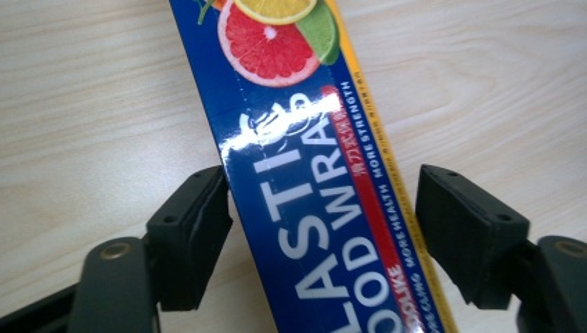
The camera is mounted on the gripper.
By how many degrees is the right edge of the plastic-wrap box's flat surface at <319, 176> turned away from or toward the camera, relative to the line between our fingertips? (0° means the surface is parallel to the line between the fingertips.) 6 deg away from the camera
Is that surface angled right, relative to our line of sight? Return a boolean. true
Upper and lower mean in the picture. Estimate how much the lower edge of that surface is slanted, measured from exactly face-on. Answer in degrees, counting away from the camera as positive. -3
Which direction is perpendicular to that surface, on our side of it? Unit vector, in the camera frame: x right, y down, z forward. x=0.10, y=-0.09, z=-0.99
